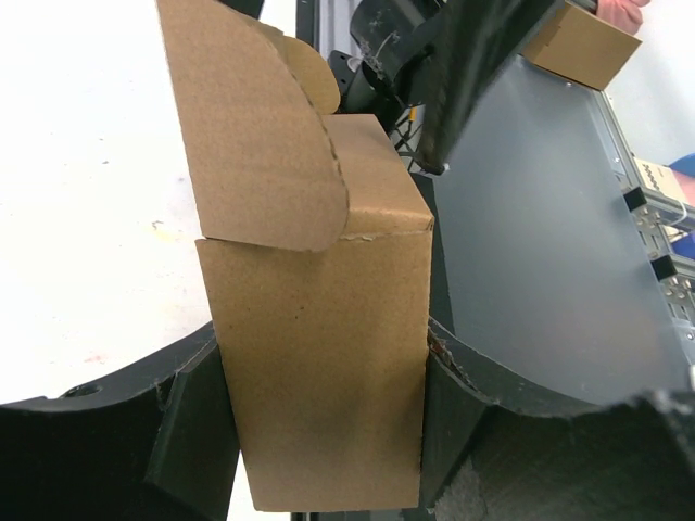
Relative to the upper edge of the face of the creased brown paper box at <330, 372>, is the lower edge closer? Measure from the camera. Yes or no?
no

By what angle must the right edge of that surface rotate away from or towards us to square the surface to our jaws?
turn it 2 degrees towards us

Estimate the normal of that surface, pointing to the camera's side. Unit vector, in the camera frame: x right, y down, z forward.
x=0.02, y=0.38, z=-0.93

